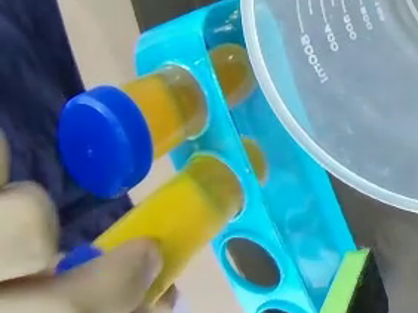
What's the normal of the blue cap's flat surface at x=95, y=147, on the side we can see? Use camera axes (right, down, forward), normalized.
x=-0.44, y=0.32, z=-0.84
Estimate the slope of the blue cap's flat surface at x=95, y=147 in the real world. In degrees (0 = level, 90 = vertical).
8°
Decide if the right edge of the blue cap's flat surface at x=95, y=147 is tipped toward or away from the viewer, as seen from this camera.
toward
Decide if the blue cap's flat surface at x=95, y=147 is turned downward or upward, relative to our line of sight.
down
